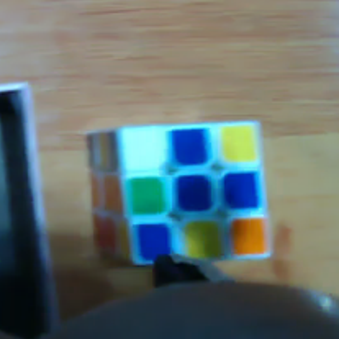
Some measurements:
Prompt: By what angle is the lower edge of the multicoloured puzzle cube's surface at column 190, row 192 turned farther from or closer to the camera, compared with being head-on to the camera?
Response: farther by 3 degrees

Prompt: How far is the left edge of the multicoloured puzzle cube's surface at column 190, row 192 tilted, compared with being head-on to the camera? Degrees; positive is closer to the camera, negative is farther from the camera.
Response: 21

